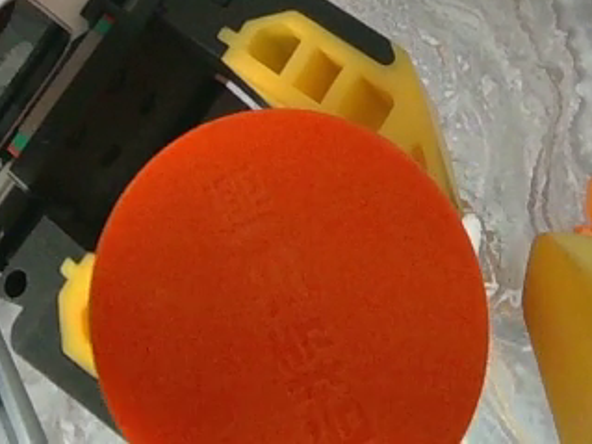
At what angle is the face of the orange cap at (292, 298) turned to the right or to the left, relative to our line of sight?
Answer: 2° to the right.
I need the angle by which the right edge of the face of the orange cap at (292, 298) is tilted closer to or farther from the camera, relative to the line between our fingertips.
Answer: 1° closer to the camera.
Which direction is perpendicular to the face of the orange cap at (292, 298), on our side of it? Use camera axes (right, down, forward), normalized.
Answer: (0.03, 0.02, -1.00)
